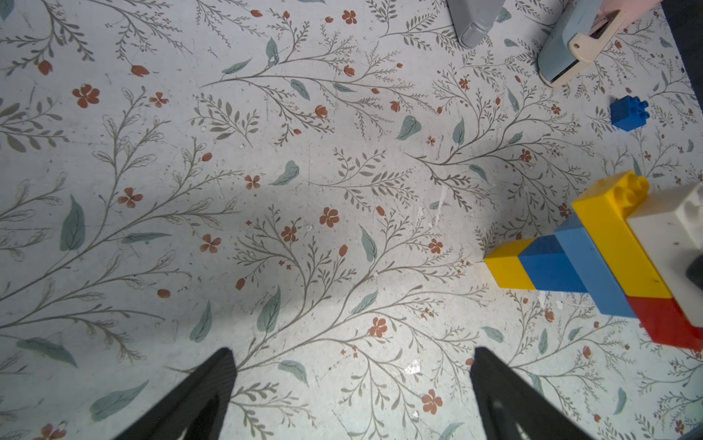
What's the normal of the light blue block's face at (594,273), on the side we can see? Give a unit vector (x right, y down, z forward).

[-0.84, 0.45, -0.31]

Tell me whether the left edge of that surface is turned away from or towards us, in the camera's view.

away

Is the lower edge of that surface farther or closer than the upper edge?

farther

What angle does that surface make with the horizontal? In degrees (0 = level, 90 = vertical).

89°

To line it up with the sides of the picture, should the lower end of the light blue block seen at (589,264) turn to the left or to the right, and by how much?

turn it left by 30°

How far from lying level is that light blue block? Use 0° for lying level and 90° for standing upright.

1°

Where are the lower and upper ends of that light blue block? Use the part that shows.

(621,320) and (562,217)

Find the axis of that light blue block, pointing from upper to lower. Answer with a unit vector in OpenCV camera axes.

[0.49, 0.87, -0.06]

